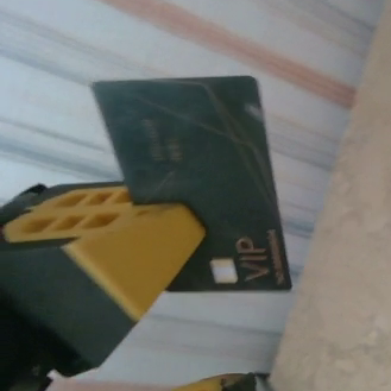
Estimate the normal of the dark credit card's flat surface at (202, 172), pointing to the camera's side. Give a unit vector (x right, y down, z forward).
[-0.33, 0.46, -0.82]
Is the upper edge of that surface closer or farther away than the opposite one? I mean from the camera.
Closer
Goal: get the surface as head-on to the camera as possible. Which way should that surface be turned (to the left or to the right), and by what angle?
Turn it to the right by 21°
